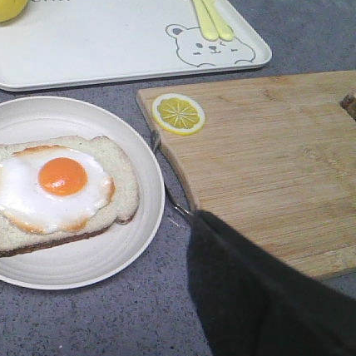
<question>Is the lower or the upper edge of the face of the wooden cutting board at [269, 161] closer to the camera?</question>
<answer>Lower.</answer>
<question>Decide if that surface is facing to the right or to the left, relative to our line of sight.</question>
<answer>Right.</answer>
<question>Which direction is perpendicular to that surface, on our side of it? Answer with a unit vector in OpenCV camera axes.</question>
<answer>[0.31, -0.57, -0.76]</answer>
